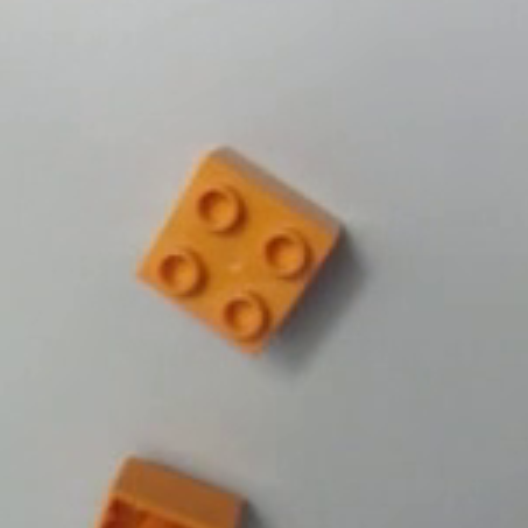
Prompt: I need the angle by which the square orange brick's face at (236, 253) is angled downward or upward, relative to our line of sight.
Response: Down by 11°

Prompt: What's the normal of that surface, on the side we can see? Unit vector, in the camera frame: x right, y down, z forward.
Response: (-0.15, 0.19, -0.97)

